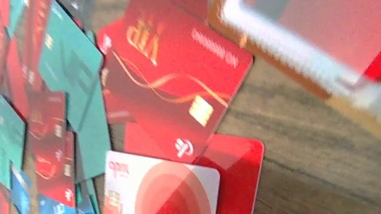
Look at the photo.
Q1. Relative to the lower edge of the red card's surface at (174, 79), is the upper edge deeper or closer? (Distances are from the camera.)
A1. deeper

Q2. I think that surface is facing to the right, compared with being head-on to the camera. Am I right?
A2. no

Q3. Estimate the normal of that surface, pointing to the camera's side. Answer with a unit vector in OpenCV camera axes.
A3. x=-0.71, y=-0.08, z=-0.70

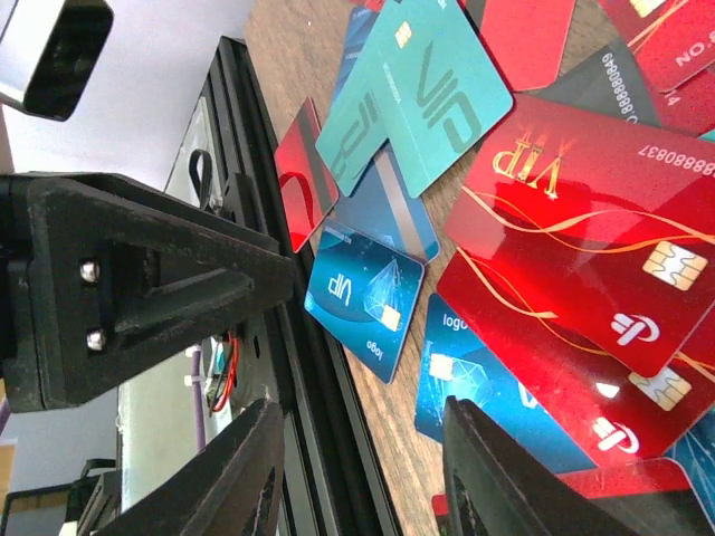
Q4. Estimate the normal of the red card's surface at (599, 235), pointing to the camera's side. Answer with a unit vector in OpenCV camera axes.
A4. x=-0.82, y=-0.12, z=-0.55

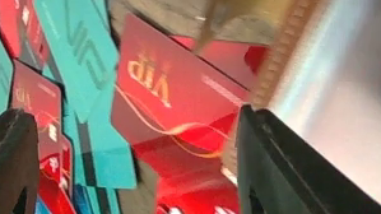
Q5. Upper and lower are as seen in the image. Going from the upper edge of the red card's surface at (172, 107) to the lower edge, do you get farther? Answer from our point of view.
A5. yes

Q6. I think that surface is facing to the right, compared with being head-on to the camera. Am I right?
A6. no

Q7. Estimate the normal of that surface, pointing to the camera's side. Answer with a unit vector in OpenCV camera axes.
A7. x=-0.77, y=0.16, z=-0.61

